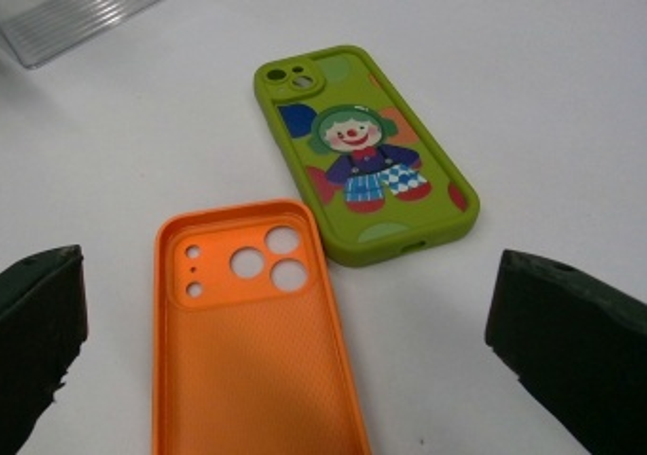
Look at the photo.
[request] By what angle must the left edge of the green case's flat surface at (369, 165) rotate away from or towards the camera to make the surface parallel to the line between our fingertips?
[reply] turn it 7° towards the camera
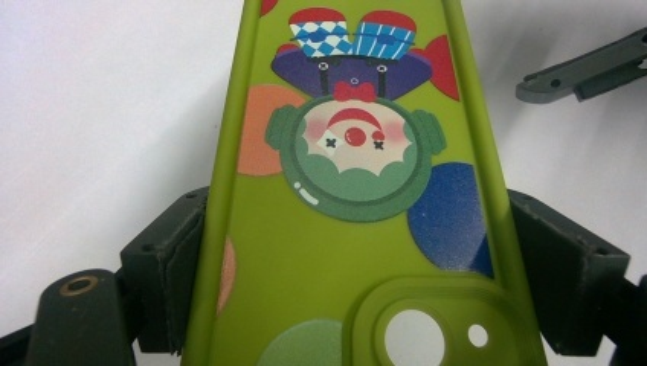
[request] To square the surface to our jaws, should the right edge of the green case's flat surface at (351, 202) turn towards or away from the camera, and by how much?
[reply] turn it 1° away from the camera
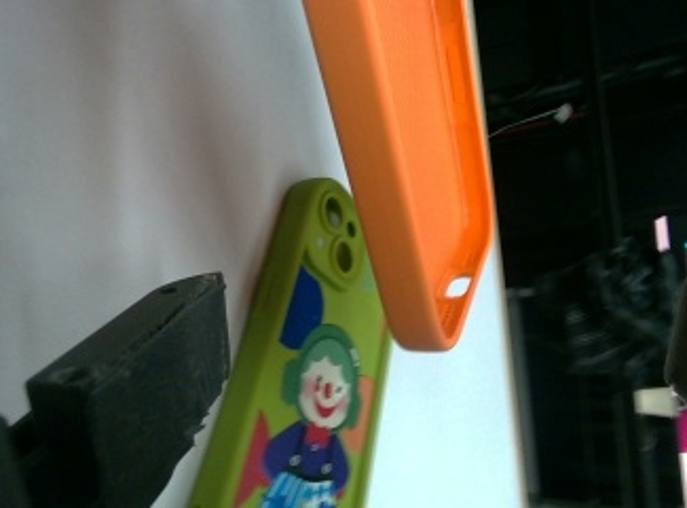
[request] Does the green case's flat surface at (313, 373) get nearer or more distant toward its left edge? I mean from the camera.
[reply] nearer
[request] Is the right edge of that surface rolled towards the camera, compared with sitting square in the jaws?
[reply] no
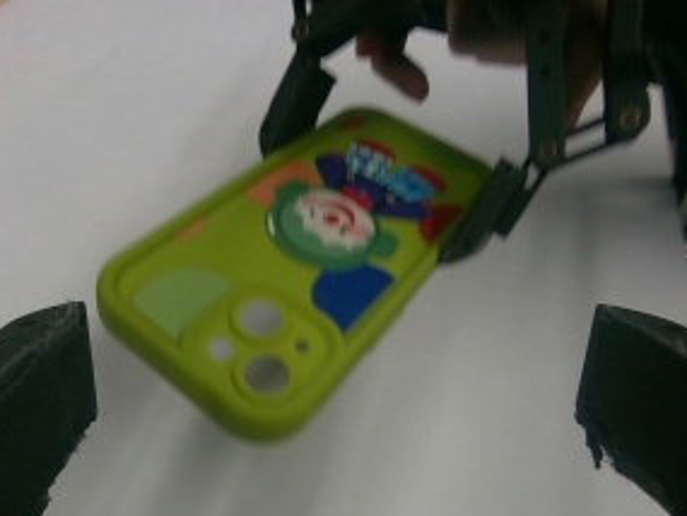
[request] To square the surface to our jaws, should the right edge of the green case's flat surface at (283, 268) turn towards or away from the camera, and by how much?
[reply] turn it 5° towards the camera
